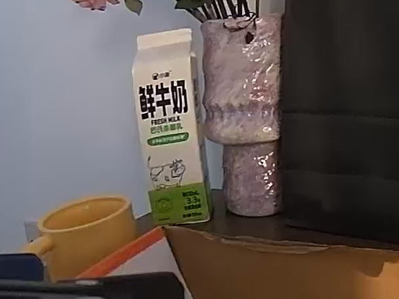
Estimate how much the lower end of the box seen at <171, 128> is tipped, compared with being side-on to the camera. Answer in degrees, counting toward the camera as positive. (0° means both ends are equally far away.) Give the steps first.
Ends: lower <187, 225>; upper <161, 32>
Axis, upper to lower (right, down, forward): (0.16, 0.98, 0.15)
Result: -6
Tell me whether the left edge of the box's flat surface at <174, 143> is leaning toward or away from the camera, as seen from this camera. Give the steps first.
Normal (right, down, forward): (-0.09, 0.18, -0.98)
Result: Away.
